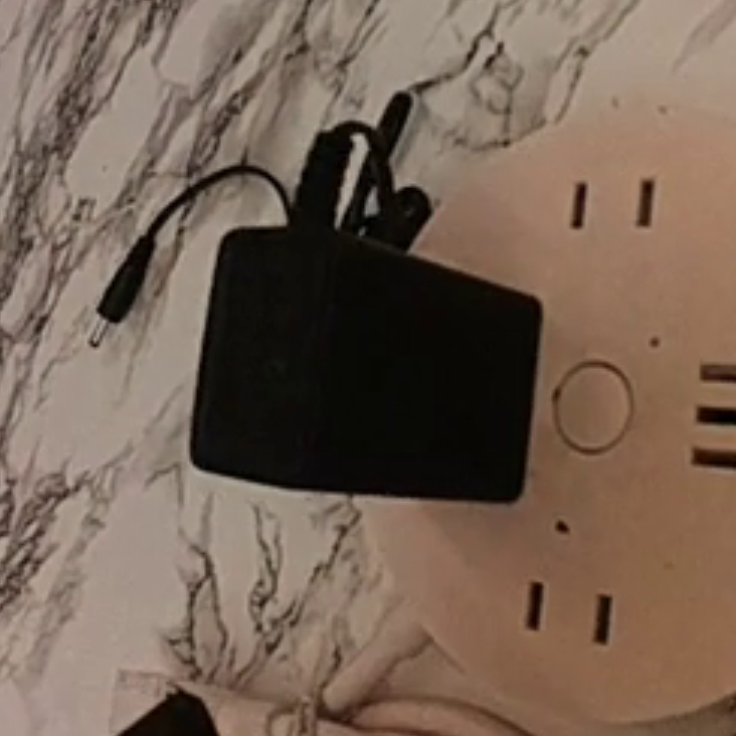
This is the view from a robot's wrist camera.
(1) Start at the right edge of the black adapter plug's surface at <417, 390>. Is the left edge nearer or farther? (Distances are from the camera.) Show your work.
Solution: Normal (right, down, forward): x=0.70, y=0.08, z=-0.71
Result: nearer
